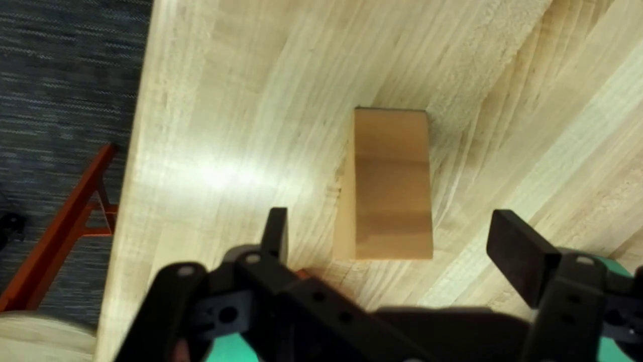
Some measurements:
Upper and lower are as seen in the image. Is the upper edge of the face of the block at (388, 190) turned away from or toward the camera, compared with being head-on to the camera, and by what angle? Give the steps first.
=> Normal (right, down, forward): x=0.09, y=-0.17, z=-0.98
Result: 9 degrees away
